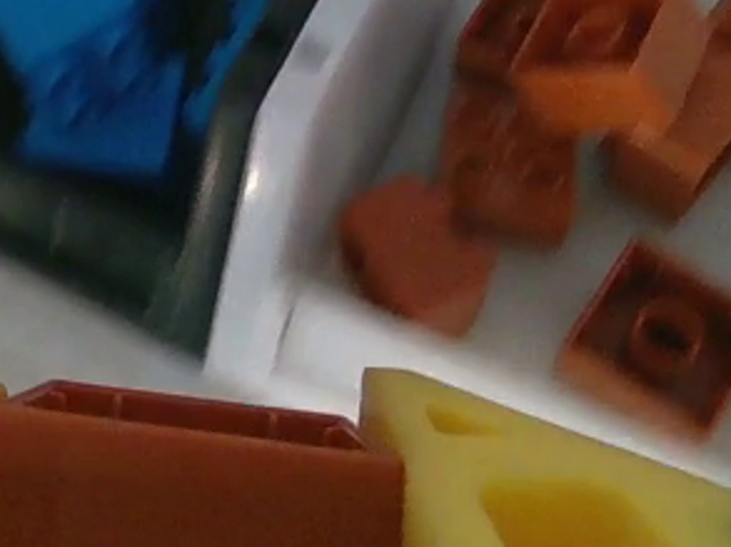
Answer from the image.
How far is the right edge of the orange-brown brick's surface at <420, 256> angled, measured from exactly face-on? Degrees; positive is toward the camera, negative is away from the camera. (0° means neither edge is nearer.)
-6
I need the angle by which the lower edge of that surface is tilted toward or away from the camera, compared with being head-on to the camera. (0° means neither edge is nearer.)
Toward by 22°
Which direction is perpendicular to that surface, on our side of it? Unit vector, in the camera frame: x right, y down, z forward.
[0.06, -0.36, -0.93]
